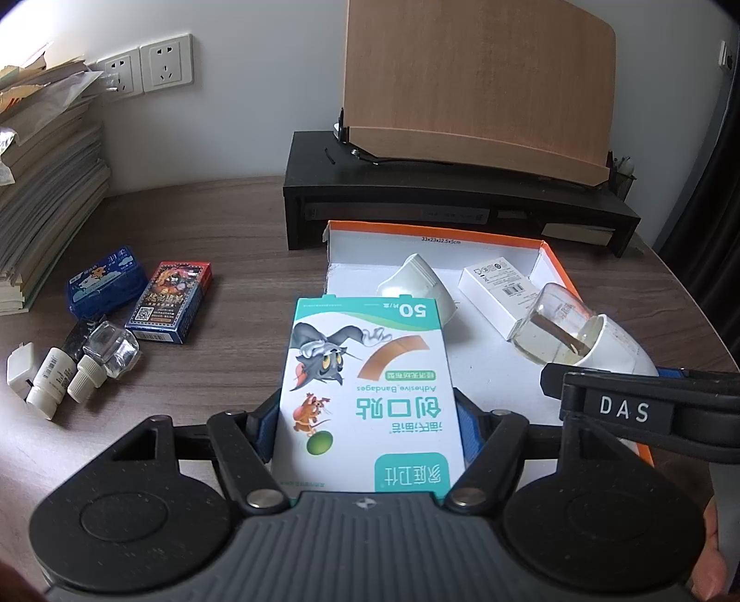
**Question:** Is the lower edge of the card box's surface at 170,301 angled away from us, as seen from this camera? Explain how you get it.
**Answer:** Normal (right, down, forward): [0.09, -0.71, -0.70]
Result: No

